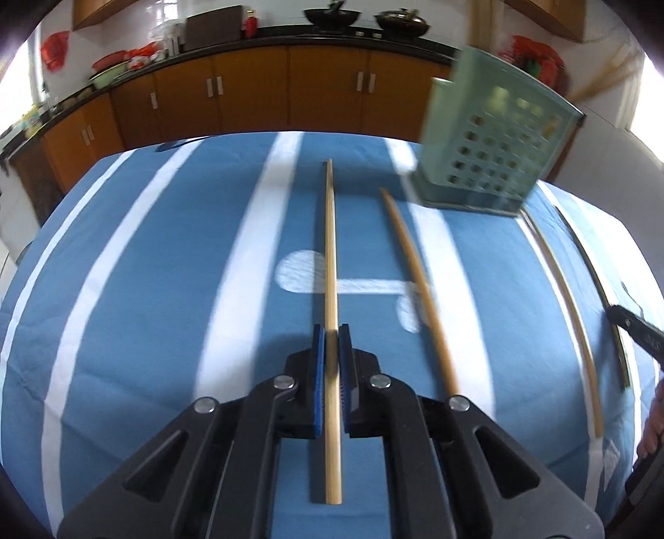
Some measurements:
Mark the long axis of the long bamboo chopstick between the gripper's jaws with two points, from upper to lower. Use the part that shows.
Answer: (329, 160) and (334, 504)
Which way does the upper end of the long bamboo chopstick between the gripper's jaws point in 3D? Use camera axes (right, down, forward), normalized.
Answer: (-0.01, -0.78, 0.62)
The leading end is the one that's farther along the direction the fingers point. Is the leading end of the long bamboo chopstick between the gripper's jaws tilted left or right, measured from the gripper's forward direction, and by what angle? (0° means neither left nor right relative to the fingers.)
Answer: 1 deg left.
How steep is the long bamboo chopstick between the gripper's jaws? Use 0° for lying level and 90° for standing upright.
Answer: 1 deg.
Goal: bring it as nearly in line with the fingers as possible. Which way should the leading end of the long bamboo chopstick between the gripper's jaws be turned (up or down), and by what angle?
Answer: Turn it 37 deg down.
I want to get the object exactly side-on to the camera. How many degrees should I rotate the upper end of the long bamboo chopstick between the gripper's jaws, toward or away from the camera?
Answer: Turn it 40 deg toward the camera.
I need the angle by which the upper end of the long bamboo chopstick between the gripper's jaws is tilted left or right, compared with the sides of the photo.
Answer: 1 deg left.
